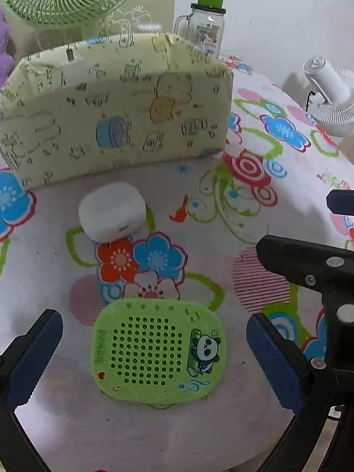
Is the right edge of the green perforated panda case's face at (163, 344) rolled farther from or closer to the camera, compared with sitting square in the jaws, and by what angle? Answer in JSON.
{"direction": "none", "degrees": 0}
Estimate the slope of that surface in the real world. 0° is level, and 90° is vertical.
1 degree
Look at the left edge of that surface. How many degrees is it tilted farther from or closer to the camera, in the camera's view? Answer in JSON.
{"direction": "closer", "degrees": 3}
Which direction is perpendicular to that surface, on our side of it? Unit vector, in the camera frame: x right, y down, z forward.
(0.11, -0.46, -0.88)
